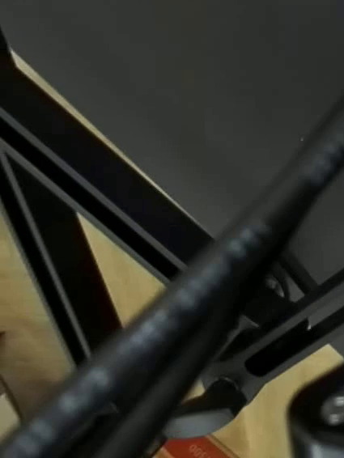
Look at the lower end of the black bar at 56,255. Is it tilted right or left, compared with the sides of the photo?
right
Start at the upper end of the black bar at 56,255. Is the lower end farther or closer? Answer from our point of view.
farther
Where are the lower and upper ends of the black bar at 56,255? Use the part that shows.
103,353 and 7,152
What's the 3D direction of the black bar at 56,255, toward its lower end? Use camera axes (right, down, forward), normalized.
[0.29, 0.85, 0.43]
